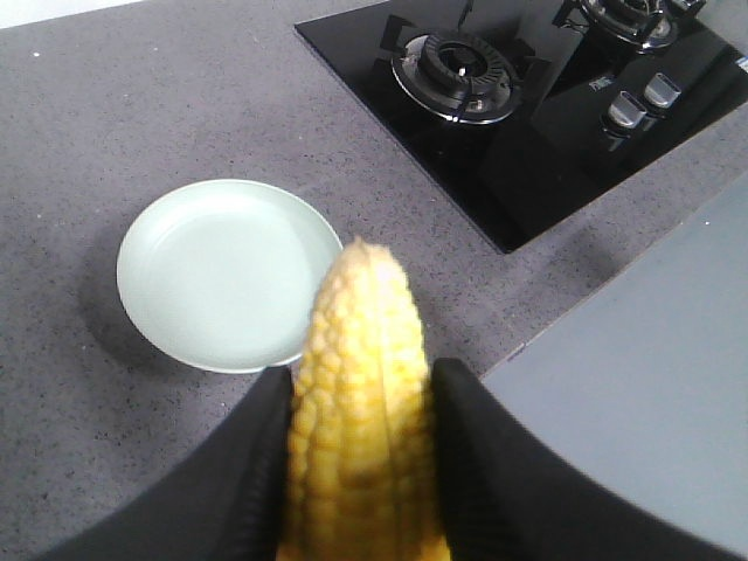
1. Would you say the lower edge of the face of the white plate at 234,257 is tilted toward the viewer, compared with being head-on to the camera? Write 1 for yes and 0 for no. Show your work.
Normal (right, down, forward): x=0.26, y=-0.43, z=-0.87
Result: 1
